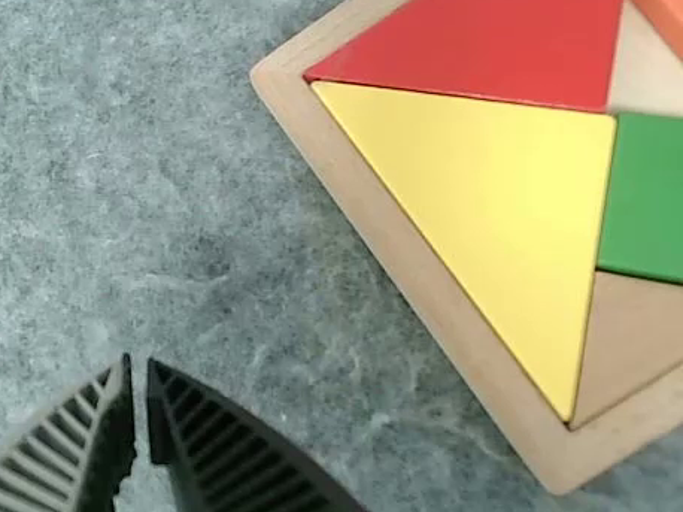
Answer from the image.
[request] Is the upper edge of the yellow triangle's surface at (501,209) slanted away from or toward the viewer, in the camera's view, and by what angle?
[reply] 16 deg away
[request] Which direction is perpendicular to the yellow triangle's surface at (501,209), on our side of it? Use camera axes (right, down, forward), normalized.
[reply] [-0.03, -0.21, -0.98]
